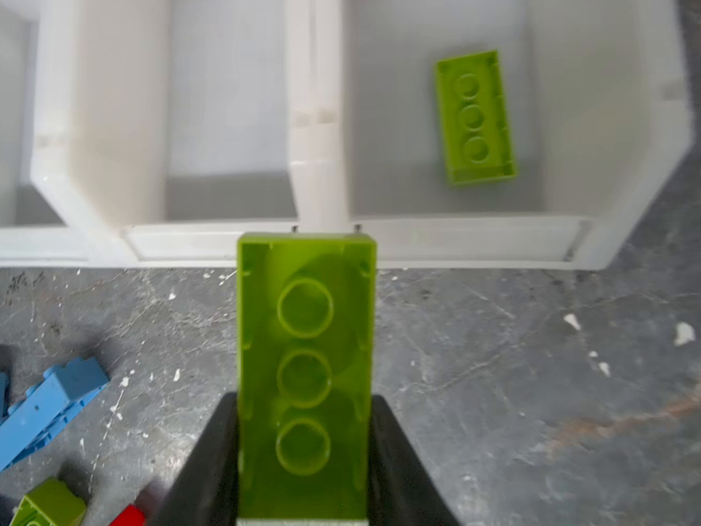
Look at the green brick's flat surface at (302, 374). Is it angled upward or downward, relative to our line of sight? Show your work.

Normal (right, down, forward): x=0.10, y=0.15, z=-0.98
Result: down

